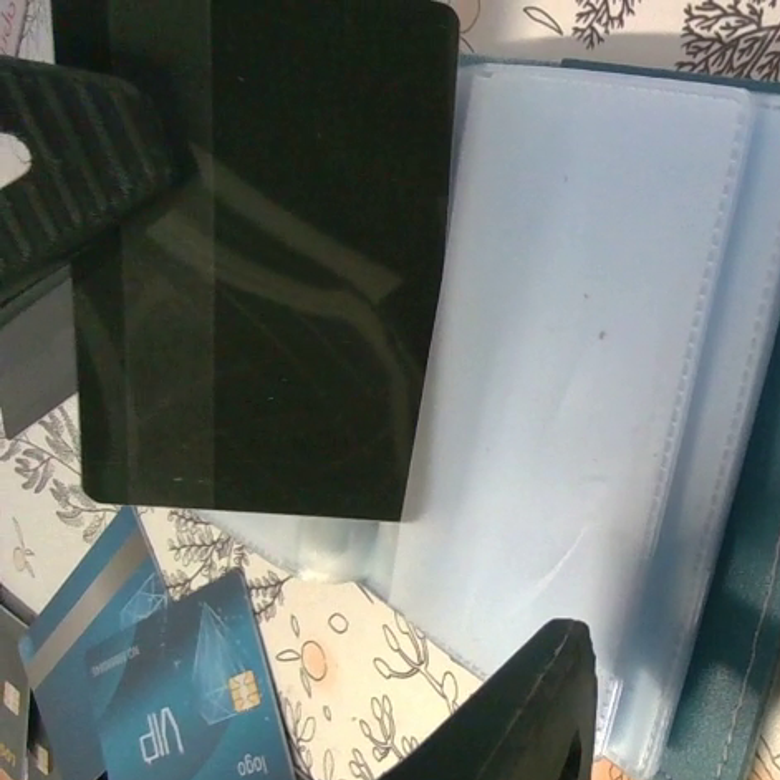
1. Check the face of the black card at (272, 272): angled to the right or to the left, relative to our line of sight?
To the left.
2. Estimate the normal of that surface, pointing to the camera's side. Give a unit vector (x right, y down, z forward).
[-0.23, 0.25, -0.94]
